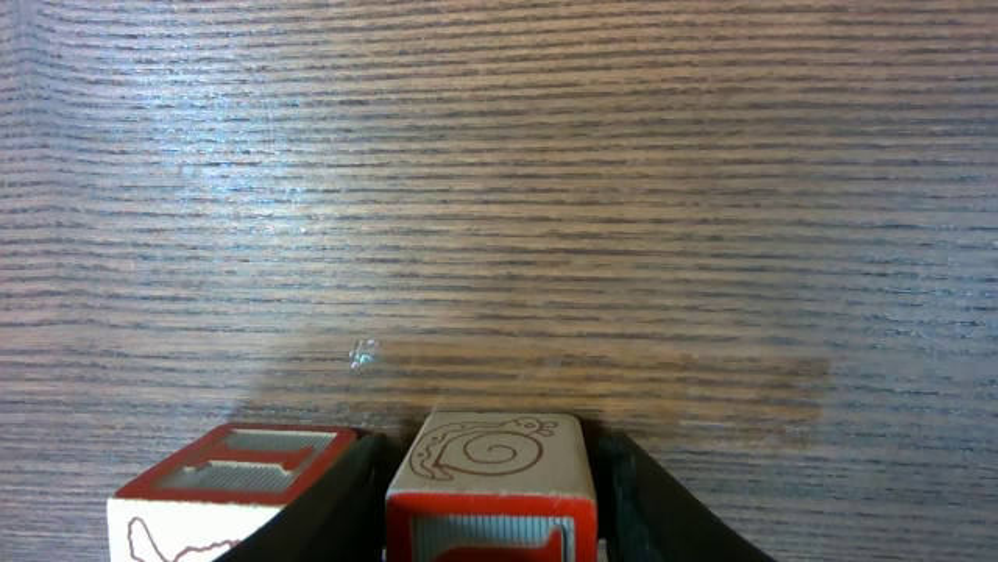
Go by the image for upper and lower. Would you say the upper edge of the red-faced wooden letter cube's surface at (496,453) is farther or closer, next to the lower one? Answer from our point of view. farther
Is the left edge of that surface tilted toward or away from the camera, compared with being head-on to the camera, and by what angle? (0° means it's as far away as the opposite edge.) 3° away from the camera
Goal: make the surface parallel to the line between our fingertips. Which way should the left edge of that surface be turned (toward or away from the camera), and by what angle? turn it 2° toward the camera
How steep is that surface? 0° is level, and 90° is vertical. 85°
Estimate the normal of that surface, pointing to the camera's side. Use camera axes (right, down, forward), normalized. [-0.02, -0.98, -0.18]
